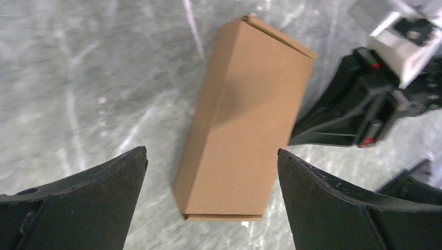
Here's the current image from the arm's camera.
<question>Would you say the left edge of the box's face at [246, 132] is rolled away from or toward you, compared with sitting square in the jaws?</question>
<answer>toward</answer>
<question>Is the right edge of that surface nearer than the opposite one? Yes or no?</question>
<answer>no</answer>
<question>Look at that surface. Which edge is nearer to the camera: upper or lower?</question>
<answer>upper</answer>
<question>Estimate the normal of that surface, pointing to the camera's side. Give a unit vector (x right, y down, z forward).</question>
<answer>(0.43, 0.22, -0.88)</answer>
